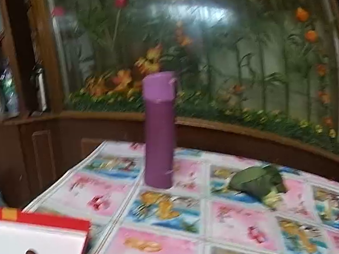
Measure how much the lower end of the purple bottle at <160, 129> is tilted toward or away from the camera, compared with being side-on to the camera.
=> 14 degrees away
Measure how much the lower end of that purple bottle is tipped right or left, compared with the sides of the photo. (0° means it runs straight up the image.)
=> 0 degrees
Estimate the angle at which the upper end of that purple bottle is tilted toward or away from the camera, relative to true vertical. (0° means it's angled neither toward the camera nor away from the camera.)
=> 1 degree toward
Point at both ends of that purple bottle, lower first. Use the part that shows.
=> <157, 188> and <158, 70>
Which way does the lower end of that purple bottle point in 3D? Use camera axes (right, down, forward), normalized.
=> (-0.06, 0.97, 0.22)
